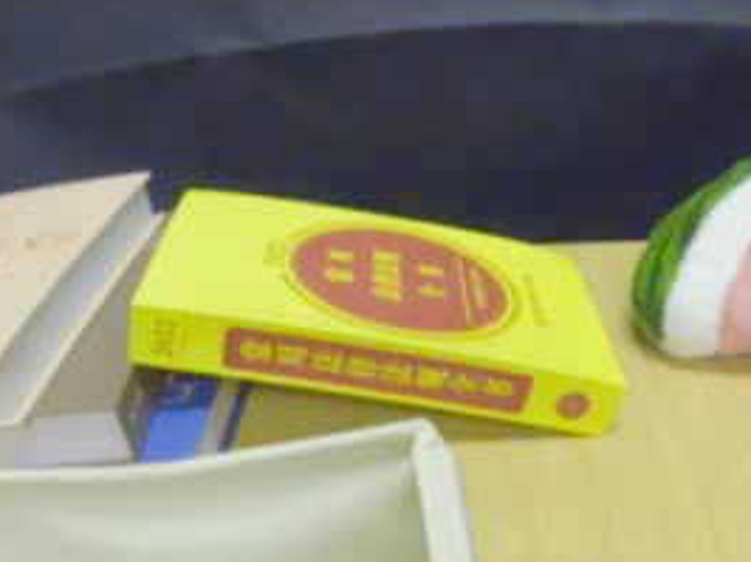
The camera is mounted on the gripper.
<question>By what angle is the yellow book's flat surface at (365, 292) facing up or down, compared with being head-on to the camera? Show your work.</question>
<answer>Normal (right, down, forward): x=0.20, y=-0.86, z=-0.48
Result: 60° up</answer>
